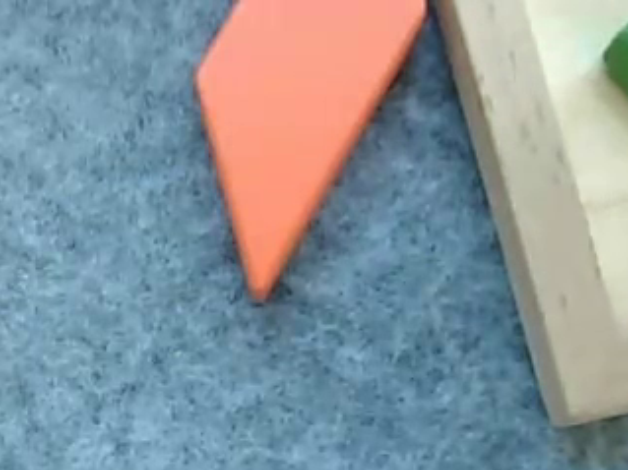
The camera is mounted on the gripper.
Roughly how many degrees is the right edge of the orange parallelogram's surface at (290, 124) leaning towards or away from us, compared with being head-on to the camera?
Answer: away from us by 2 deg
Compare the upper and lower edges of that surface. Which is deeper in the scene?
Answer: the upper edge
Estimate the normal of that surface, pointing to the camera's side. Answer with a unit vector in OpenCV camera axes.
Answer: [0.06, -0.33, -0.94]
